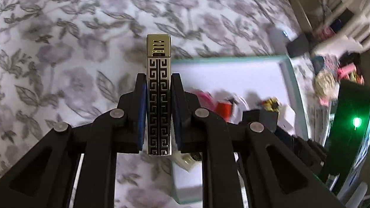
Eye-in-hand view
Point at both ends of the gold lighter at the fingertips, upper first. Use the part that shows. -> <156, 33> and <160, 155>
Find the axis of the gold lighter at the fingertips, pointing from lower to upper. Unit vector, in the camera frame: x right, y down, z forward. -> x=-0.04, y=-0.99, z=-0.10
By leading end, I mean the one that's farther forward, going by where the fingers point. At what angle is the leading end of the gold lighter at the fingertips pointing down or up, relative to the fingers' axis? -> up by 57°
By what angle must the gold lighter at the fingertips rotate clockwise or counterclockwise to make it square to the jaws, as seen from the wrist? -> turn it clockwise by 2°
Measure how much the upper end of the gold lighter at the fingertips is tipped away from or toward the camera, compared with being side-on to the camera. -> toward by 3°
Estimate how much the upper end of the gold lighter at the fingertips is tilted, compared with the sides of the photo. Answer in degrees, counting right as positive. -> -2
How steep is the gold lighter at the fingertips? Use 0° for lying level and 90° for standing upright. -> 16°
